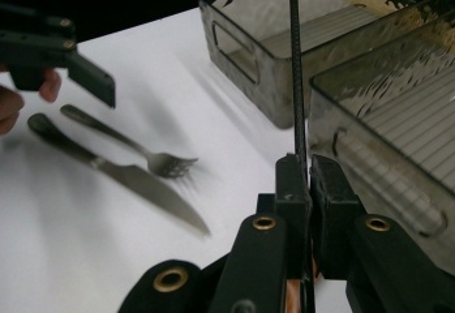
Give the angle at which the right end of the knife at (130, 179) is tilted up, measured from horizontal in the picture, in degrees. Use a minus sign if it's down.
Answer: -29
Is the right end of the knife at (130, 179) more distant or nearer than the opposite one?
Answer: nearer
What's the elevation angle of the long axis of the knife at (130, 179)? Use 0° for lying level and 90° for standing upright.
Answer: 0°
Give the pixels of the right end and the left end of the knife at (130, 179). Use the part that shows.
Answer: (214, 224) and (25, 122)
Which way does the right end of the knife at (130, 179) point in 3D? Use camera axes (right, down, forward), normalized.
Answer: [0.81, 0.36, -0.47]
